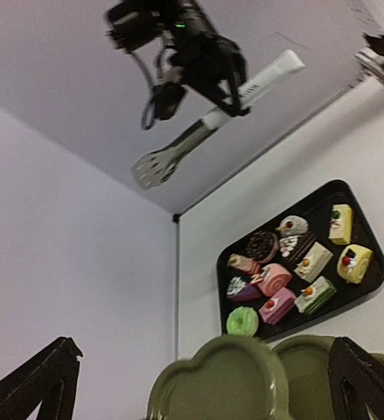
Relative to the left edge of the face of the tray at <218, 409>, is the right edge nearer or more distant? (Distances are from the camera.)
Nearer
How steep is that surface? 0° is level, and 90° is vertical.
6 deg
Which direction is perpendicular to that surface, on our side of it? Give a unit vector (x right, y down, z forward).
[-0.79, -0.37, -0.49]
